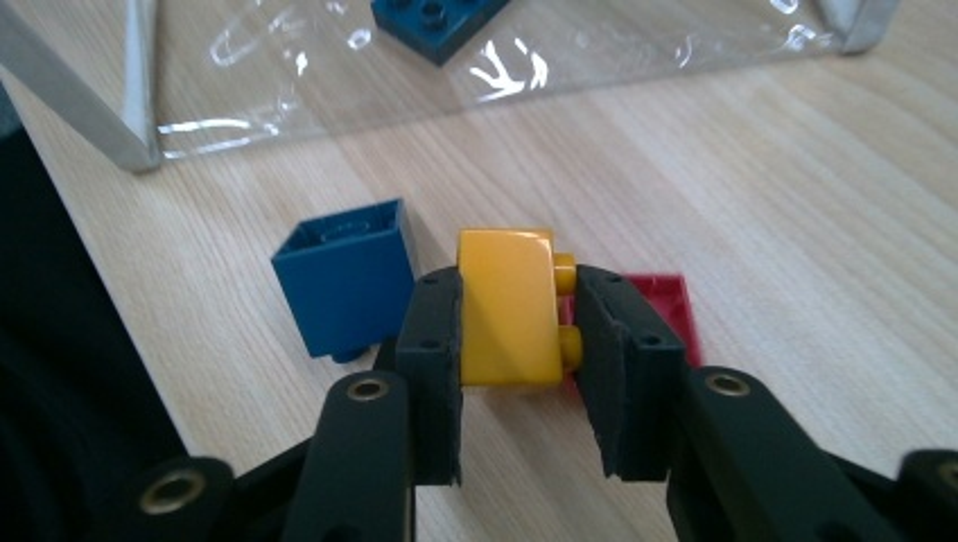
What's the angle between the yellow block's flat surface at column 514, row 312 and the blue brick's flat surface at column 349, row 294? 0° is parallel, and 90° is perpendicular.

43 deg

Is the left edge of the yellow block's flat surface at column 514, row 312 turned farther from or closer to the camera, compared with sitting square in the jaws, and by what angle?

farther by 1 deg

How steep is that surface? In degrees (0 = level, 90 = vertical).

2 deg

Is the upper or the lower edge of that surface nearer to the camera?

lower

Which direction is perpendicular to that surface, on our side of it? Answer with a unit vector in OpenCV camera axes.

[-0.01, -0.34, -0.94]

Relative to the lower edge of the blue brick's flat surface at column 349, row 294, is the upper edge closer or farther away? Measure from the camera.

closer

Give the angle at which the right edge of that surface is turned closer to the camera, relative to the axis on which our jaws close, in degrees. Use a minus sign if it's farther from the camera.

-7

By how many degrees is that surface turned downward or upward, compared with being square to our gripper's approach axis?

down by 5 deg

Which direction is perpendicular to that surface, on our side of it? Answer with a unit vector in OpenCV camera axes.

[0.13, 0.38, -0.92]

